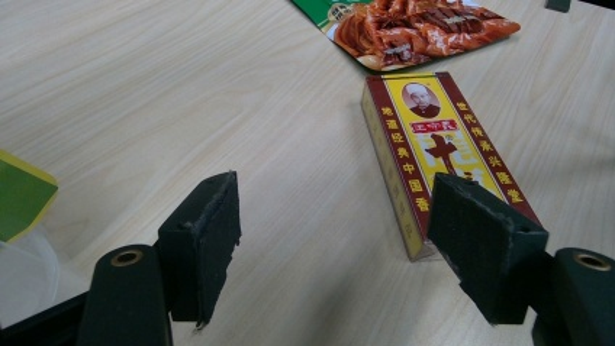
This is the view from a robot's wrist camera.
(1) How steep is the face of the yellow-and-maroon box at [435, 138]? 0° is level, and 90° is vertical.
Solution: 0°
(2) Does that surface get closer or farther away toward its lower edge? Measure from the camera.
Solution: closer
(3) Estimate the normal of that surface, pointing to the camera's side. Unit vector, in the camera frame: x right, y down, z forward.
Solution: [0.02, -0.59, -0.81]
